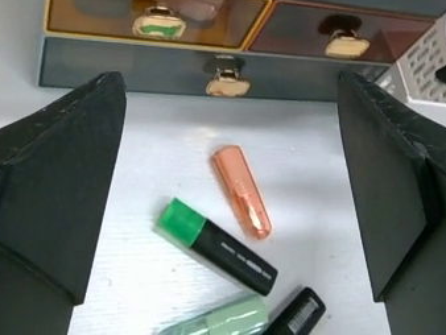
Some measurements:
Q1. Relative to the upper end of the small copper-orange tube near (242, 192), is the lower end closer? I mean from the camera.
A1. yes

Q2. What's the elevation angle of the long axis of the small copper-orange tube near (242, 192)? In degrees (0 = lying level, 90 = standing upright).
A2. 3 deg

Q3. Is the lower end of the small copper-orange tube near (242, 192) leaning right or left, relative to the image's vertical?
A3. right

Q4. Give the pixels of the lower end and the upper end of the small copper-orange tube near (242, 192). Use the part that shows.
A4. (262, 238) and (223, 147)

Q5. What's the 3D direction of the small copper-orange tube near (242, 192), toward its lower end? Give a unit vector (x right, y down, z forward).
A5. x=0.39, y=0.90, z=-0.20

